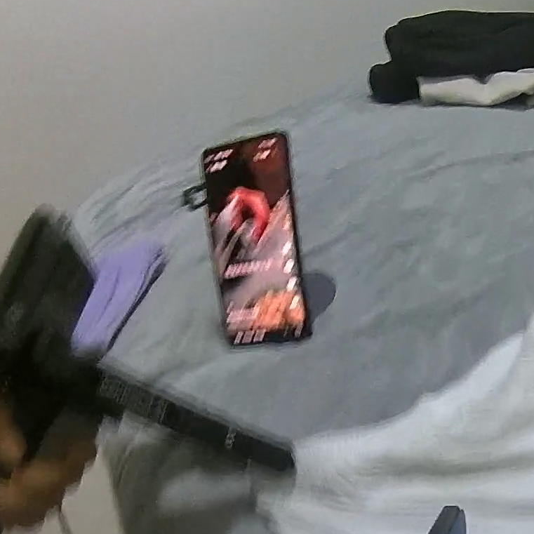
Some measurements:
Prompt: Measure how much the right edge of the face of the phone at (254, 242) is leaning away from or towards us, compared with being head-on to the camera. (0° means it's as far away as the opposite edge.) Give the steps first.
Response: Normal (right, down, forward): [-0.39, 0.13, -0.91]
Result: 24° towards us.

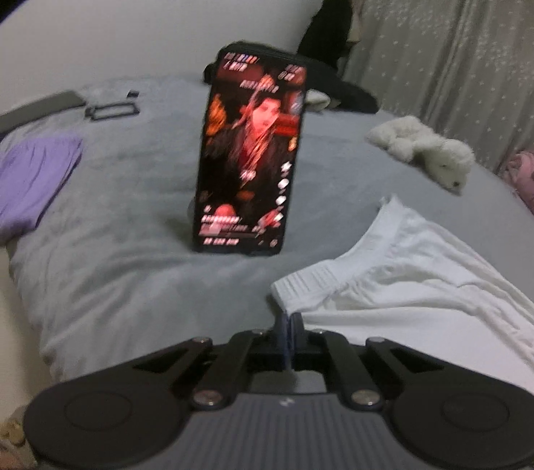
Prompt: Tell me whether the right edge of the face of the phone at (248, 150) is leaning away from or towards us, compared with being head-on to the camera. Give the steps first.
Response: Normal (right, down, forward): [0.27, 0.28, -0.92]
Result: Away from us.

